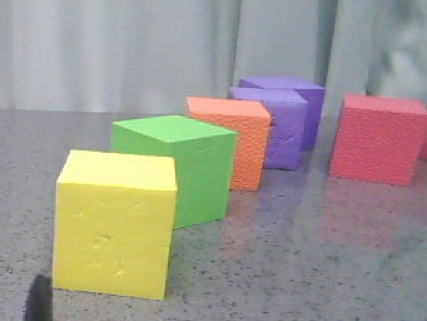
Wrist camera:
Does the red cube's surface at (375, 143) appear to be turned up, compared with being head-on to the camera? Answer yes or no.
no
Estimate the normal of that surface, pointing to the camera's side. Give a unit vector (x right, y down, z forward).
(-0.15, 0.25, -0.96)
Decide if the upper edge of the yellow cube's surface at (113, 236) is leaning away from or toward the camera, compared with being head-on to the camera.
toward the camera
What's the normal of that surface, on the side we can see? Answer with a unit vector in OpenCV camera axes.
(0.08, 0.30, -0.95)
